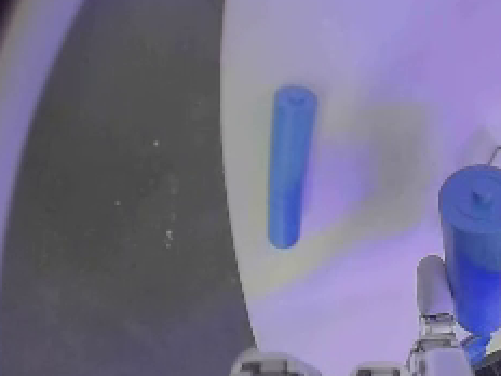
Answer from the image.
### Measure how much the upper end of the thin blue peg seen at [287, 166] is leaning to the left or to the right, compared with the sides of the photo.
Right by 6 degrees

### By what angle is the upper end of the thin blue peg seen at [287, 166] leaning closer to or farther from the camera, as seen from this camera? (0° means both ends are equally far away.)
Closer by 34 degrees

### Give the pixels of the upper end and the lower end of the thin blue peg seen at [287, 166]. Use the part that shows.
[299, 85] and [282, 247]

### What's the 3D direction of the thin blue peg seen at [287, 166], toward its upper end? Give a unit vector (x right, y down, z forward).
[-0.02, -0.82, -0.58]

